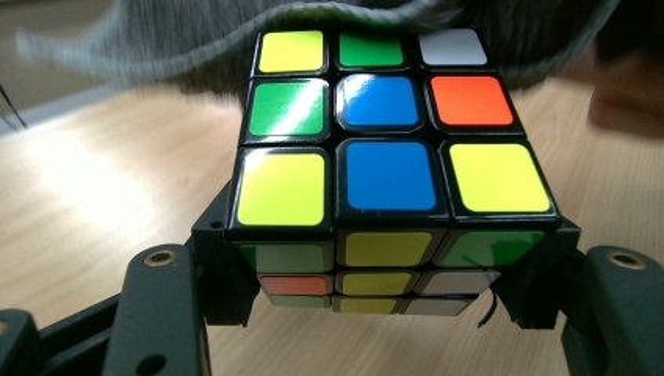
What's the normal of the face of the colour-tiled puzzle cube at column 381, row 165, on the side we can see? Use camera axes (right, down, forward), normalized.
[-0.04, -0.47, -0.88]
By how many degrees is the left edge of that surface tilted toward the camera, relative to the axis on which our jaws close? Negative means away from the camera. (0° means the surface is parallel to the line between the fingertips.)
-2
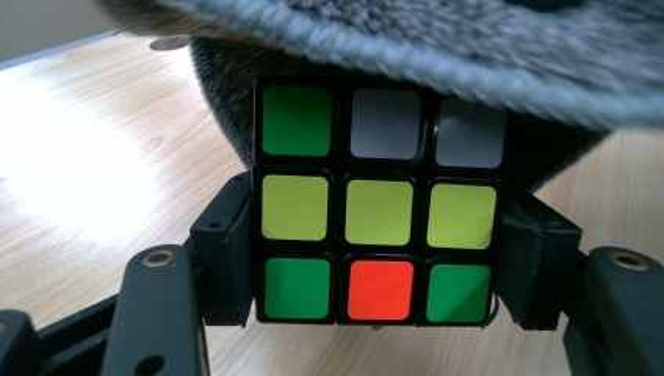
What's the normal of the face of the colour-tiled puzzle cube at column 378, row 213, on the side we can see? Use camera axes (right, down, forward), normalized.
[-0.03, 0.14, -0.99]
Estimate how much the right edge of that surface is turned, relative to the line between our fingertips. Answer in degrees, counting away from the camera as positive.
-2
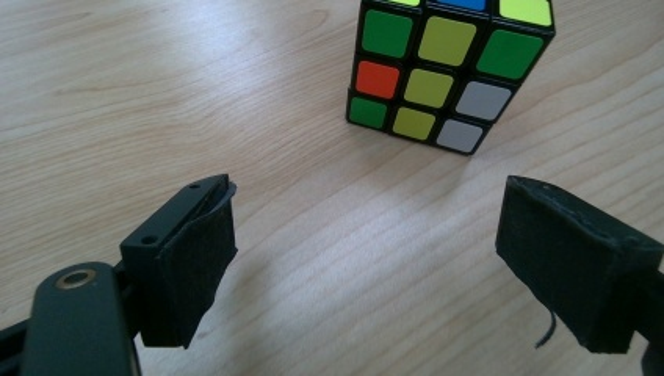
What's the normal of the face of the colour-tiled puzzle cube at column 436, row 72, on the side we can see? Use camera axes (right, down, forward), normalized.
[-0.28, 0.78, -0.56]
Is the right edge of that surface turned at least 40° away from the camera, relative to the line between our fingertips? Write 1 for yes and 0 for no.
0
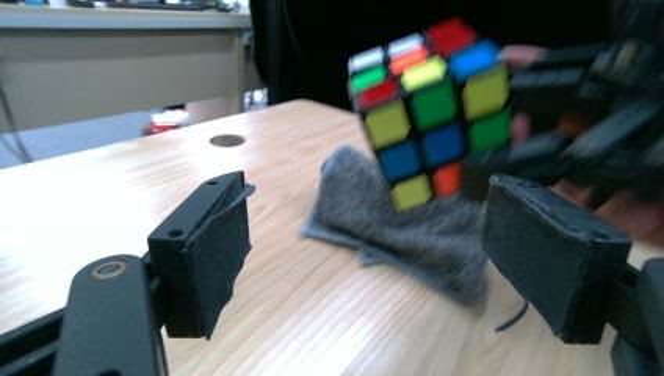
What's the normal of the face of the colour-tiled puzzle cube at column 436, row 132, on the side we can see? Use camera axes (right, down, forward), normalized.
[-0.01, 0.55, -0.84]
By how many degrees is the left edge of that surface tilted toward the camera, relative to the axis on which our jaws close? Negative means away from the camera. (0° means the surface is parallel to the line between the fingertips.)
-1
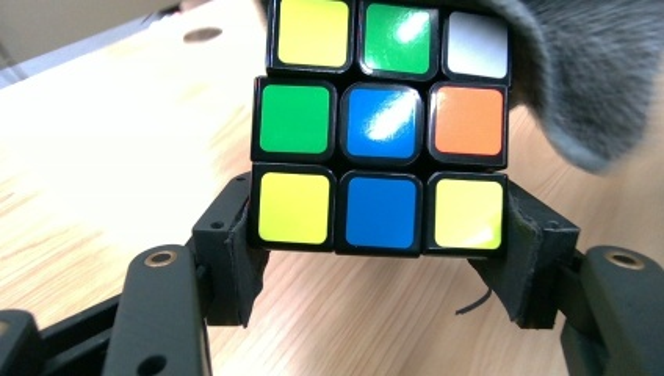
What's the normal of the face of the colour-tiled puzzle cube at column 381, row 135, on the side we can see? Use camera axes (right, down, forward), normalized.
[0.01, 0.01, -1.00]
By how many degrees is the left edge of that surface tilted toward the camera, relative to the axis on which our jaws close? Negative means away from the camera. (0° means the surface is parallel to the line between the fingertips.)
1
